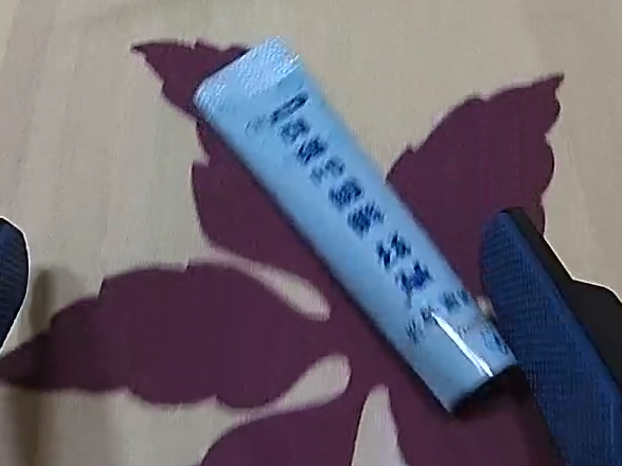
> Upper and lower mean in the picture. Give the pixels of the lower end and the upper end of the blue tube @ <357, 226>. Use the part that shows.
<483, 389> and <232, 60>
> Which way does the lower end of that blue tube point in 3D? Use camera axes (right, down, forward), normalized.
x=0.54, y=0.77, z=-0.34
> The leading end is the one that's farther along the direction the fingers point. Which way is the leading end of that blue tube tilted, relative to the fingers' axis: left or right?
left
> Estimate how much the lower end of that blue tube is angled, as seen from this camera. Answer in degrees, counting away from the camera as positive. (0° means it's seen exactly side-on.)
-20
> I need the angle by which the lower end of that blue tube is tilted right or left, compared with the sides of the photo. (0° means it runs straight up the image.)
37 degrees right
